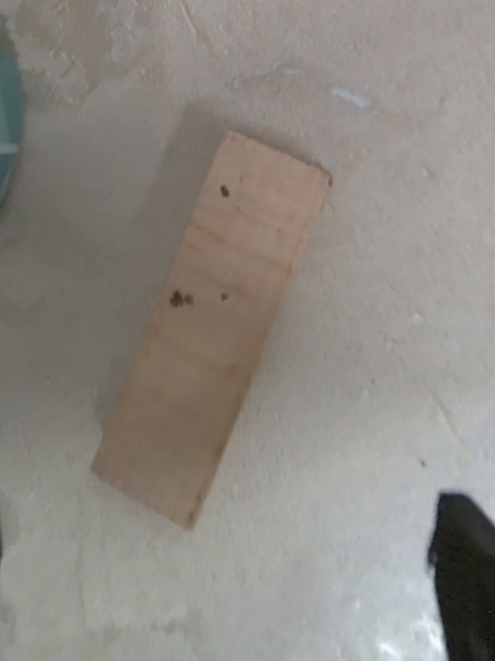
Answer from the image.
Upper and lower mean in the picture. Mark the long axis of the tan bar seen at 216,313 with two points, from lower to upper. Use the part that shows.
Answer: 137,502 and 284,149
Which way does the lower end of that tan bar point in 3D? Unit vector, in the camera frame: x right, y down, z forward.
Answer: (-0.41, 0.87, 0.25)
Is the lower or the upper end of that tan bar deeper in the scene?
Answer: The lower end
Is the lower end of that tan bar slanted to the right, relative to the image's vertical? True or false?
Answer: False
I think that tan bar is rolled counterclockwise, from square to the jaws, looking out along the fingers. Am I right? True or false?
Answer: False
